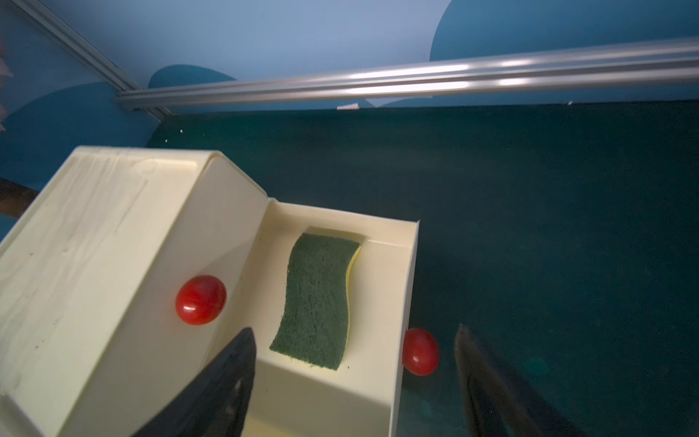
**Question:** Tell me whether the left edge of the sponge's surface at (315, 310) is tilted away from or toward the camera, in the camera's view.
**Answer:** Away from the camera

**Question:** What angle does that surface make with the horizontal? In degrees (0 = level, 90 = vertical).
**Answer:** 9 deg

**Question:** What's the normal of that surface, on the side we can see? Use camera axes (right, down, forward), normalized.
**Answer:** x=-0.23, y=-0.30, z=-0.93

